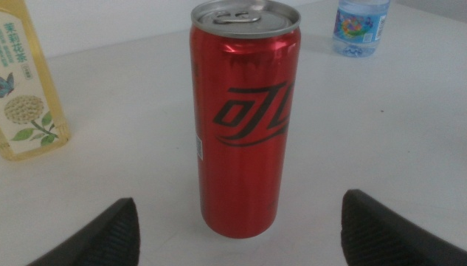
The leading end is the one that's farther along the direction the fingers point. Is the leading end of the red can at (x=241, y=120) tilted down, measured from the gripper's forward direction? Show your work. Ends: lower (x=237, y=237); upper (x=246, y=0)
Axis, upper to lower (right, down, forward): x=-0.02, y=0.79, z=0.61
Fingers: x=-0.01, y=-0.36, z=0.93
Result: yes
